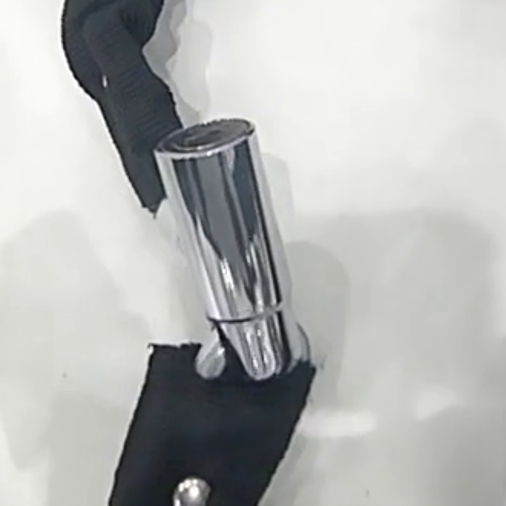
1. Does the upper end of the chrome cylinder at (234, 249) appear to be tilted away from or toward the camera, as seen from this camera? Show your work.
Ends: upper (198, 123); lower (272, 377)
Axis, lower to upper (right, down, forward): [-0.23, -0.84, -0.49]
Result: toward the camera
